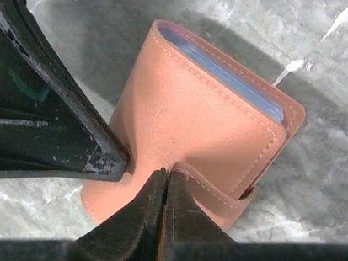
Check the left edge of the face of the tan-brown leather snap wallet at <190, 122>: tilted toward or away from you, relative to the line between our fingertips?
away
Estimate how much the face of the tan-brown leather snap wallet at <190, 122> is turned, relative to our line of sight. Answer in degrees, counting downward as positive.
13
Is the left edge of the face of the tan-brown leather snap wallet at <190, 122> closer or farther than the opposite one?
farther
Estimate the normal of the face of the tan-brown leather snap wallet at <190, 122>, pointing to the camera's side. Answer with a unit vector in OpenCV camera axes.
x=-0.55, y=0.21, z=-0.81
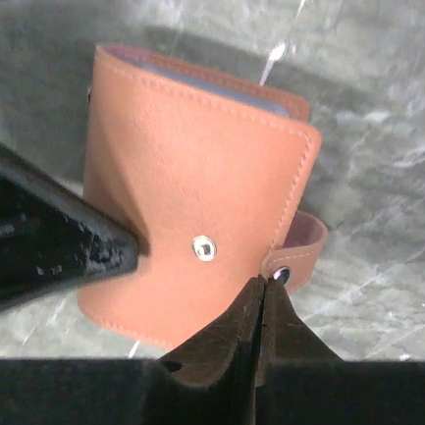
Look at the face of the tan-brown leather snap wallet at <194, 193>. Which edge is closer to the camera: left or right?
right
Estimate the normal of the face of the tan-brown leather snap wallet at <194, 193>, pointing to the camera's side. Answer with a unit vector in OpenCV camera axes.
x=-0.29, y=0.40, z=-0.87
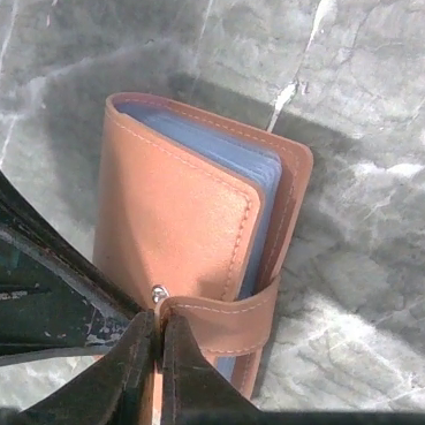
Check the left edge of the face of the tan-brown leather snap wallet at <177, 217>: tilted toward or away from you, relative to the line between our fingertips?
away
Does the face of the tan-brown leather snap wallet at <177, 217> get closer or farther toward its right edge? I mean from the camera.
closer
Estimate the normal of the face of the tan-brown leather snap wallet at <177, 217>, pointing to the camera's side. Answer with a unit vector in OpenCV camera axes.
x=-0.62, y=0.20, z=-0.76
